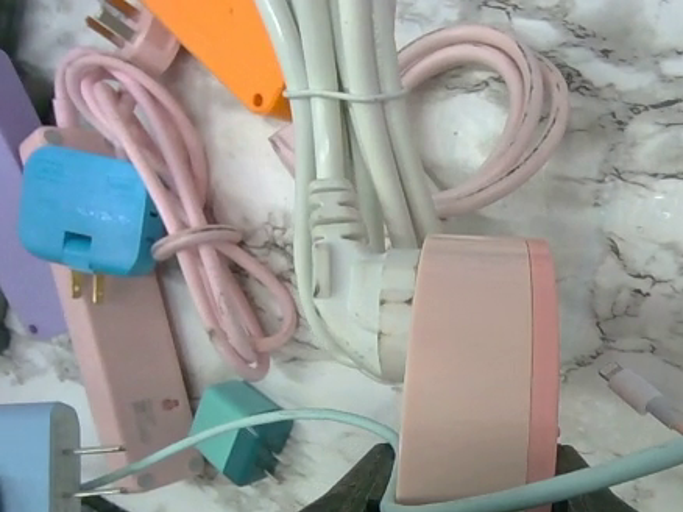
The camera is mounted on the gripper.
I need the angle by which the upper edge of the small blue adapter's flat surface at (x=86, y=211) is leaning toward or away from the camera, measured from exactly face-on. 5 degrees away.
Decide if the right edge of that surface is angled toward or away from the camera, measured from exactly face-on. Toward.
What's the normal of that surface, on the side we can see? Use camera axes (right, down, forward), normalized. [-0.32, -0.04, -0.95]
